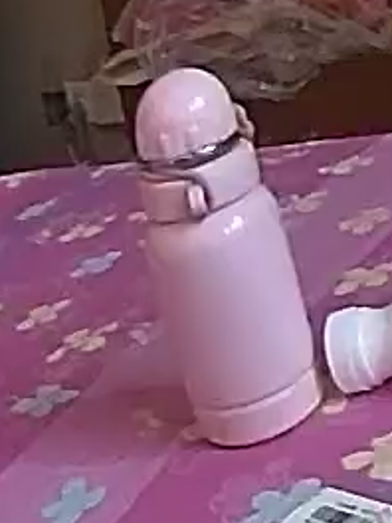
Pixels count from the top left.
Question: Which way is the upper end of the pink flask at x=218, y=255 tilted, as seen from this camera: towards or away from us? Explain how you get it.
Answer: Ends: upper x=178, y=68; lower x=270, y=438
Axis, lower to upper (right, down, forward): x=-0.28, y=-0.93, z=-0.22
Result: towards us

